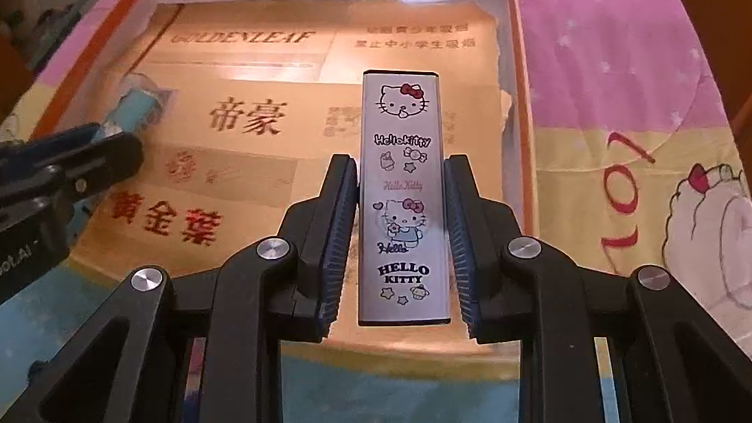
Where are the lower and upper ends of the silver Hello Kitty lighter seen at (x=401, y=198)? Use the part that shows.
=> (x=405, y=326) and (x=397, y=68)
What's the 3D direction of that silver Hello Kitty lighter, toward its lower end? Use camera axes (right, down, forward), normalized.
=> [0.00, 0.97, -0.22]
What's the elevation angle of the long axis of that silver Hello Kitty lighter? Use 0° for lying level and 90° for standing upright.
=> 11 degrees
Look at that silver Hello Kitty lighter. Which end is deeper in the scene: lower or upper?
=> The upper end
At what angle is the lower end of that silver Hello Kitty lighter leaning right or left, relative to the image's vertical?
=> 2 degrees right
